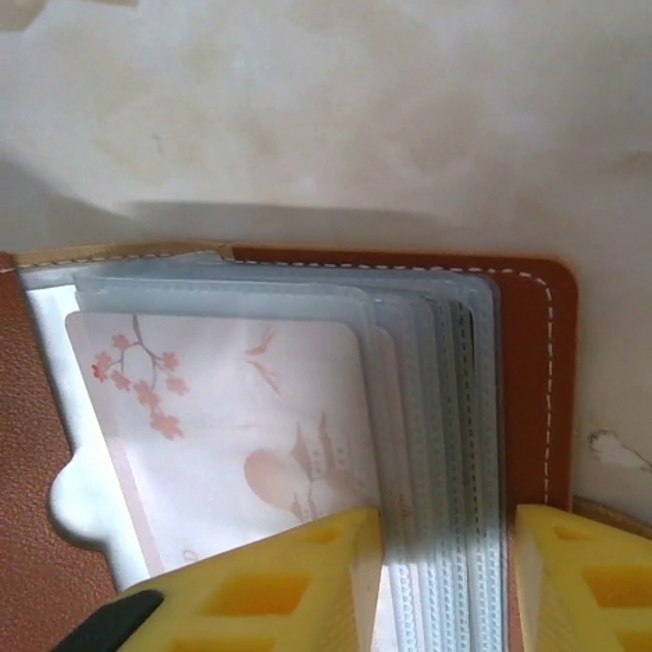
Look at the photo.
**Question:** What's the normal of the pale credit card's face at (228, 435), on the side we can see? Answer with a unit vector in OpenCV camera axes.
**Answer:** (-0.48, 0.34, -0.81)

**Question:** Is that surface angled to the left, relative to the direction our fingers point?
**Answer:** Yep

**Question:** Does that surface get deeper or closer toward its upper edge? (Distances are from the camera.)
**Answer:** Closer

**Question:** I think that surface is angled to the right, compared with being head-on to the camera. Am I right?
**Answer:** Nope

